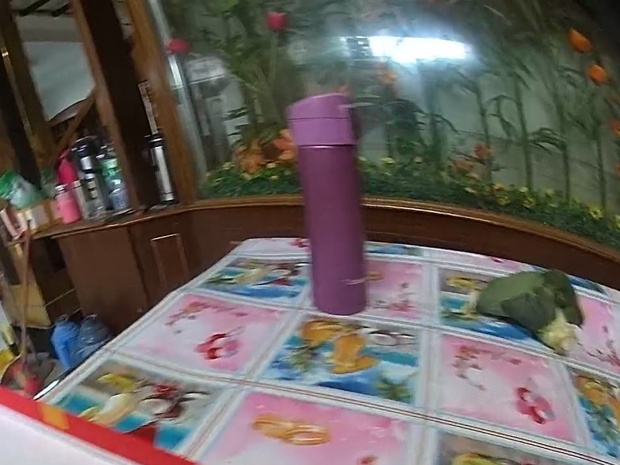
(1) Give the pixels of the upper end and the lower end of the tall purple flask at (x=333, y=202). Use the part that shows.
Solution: (x=316, y=94) and (x=339, y=314)
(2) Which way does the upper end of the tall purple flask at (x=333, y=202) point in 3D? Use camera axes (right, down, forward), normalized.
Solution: [-0.06, -0.97, -0.25]
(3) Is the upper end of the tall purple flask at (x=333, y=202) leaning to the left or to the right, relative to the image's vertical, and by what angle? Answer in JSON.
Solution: {"direction": "left", "degrees": 6}
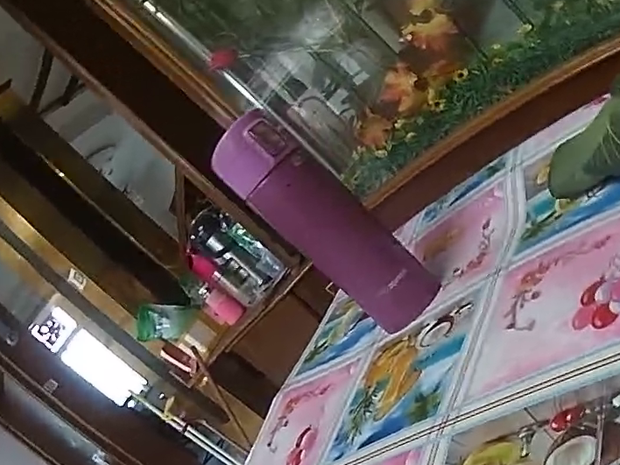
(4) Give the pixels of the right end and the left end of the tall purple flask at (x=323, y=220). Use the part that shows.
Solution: (x=420, y=314) and (x=226, y=130)
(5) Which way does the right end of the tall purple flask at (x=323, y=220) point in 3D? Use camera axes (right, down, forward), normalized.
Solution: [0.72, 0.68, 0.11]
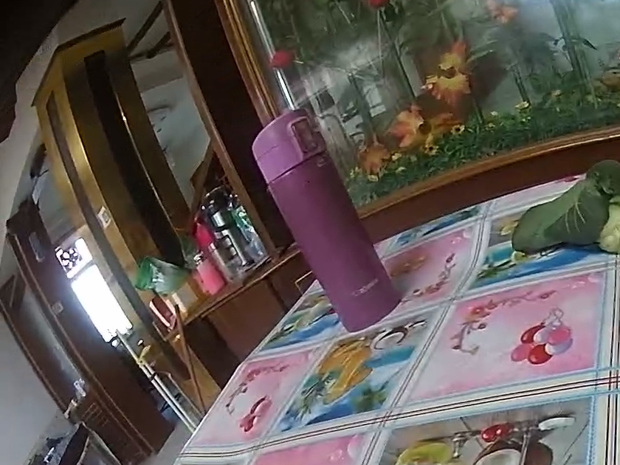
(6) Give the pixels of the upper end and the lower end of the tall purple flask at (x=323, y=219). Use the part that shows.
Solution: (x=278, y=116) and (x=374, y=323)
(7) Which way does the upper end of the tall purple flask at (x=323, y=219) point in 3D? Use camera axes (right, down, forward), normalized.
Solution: [-0.47, -0.87, -0.13]
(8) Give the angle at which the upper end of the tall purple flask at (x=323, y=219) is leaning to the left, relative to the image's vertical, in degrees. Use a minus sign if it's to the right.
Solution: 25
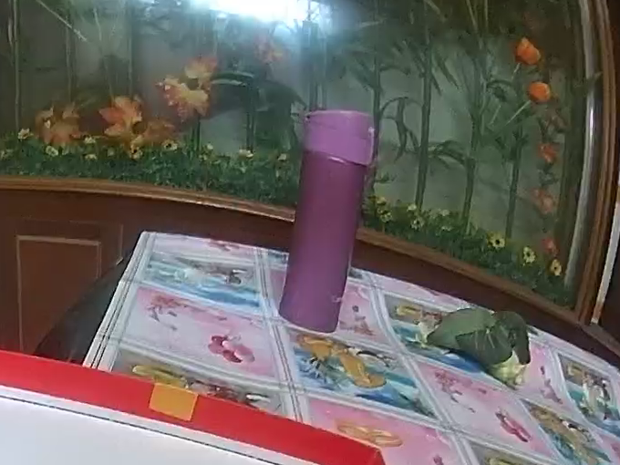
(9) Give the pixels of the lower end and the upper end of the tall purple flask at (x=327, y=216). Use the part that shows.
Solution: (x=306, y=327) and (x=339, y=104)
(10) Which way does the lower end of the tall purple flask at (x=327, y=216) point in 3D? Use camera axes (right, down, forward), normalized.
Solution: [-0.21, 0.96, 0.16]
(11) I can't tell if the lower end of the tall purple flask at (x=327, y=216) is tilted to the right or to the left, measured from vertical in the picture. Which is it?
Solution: Left
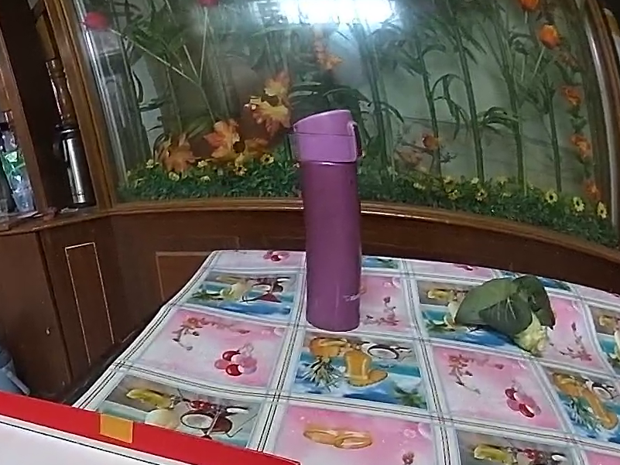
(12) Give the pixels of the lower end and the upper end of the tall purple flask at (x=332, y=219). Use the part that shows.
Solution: (x=332, y=330) and (x=321, y=109)
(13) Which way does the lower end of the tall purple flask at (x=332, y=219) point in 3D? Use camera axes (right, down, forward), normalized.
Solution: [0.00, 0.98, 0.21]
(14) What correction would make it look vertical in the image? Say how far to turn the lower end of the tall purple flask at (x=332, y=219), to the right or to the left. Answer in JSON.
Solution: {"turn": "left", "degrees": 3}
